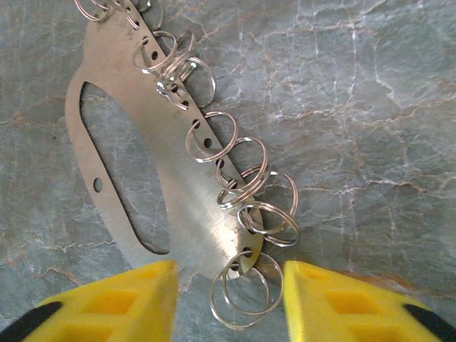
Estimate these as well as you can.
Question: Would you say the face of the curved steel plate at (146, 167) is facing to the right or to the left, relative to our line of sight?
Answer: to the left

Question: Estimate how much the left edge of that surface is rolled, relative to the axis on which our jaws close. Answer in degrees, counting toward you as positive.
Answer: -29

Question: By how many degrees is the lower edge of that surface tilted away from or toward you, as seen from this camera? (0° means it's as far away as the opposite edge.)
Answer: 1 degree away from me

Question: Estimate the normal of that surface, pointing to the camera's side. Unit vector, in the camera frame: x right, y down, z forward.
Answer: x=-0.49, y=0.02, z=-0.87

